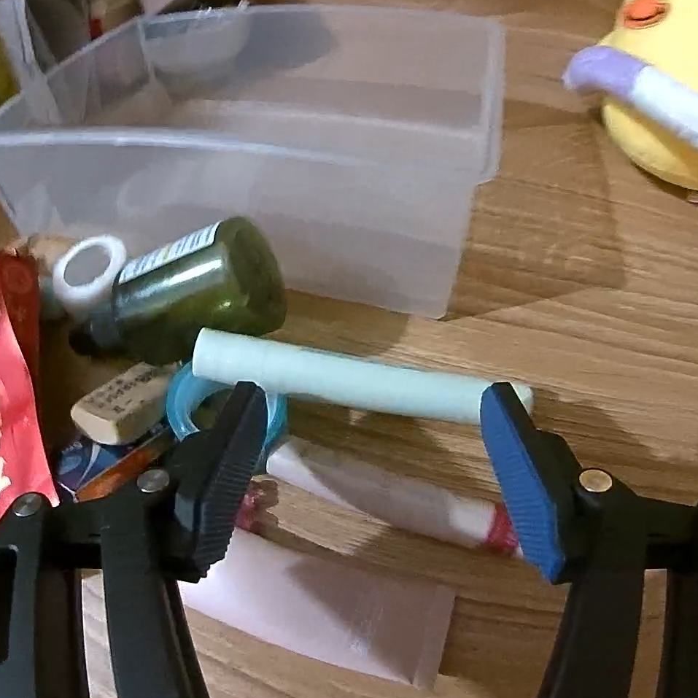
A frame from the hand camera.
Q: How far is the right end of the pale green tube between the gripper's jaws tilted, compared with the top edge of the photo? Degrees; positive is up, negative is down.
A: -11
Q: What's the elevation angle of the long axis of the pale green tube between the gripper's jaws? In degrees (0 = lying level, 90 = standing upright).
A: 10°
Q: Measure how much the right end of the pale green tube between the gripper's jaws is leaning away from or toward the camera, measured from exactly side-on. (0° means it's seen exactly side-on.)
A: 0°
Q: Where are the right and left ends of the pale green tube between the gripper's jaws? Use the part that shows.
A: <486, 405> and <194, 347>
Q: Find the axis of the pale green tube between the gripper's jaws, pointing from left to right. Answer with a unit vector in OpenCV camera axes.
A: x=0.98, y=0.19, z=0.01
